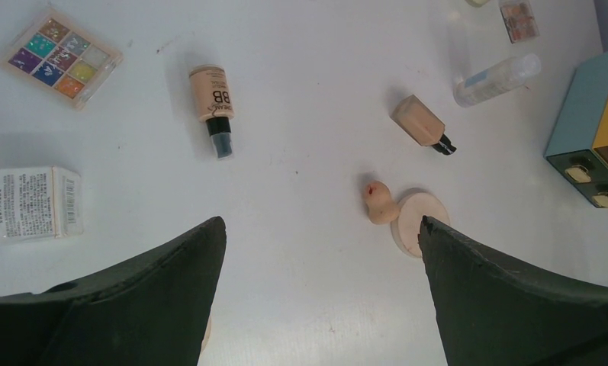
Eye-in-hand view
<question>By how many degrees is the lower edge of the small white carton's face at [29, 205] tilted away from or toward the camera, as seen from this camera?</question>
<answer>2 deg toward the camera</answer>
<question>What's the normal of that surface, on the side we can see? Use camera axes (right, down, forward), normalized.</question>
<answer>(0.32, -0.08, -0.94)</answer>
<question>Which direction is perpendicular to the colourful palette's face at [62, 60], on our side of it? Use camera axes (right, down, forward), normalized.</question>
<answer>(0.32, -0.15, -0.94)</answer>
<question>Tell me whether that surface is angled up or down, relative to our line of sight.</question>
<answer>Up</answer>
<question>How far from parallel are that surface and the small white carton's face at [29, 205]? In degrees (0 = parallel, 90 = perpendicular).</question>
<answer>4 deg</answer>
